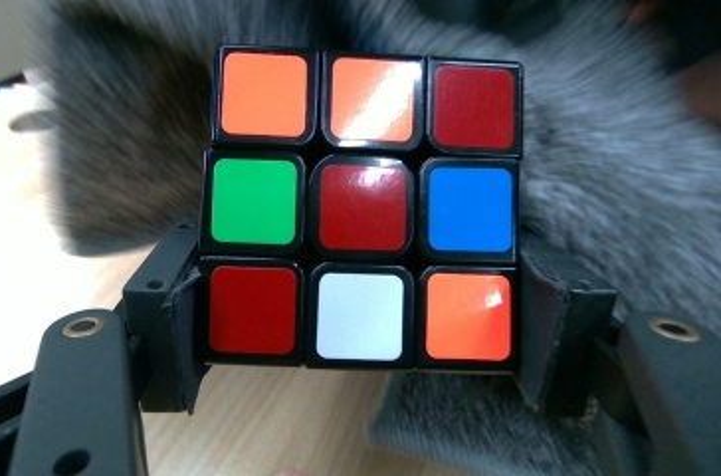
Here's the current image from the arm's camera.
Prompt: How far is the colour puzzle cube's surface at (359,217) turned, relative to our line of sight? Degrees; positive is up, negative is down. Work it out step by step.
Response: Normal (right, down, forward): x=0.14, y=-0.02, z=-0.99
Result: 4

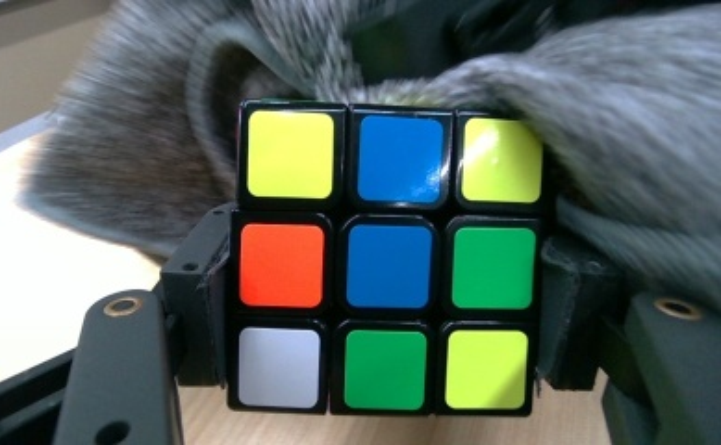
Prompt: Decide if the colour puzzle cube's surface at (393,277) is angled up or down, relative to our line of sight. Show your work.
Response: Normal (right, down, forward): x=0.04, y=0.08, z=-1.00
Result: down

